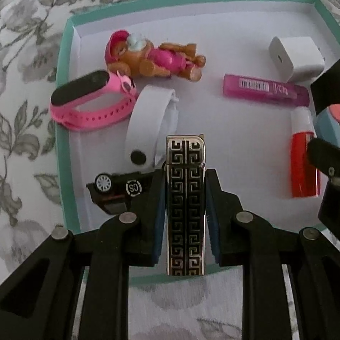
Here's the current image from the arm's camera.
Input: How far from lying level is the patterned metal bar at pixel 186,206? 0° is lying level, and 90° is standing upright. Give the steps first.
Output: Ends: lower 185,275; upper 186,135
Axis, upper to lower (right, down, forward): [-0.01, 1.00, 0.01]
Up: [-0.03, -0.12, -0.99]
Result: 7 degrees
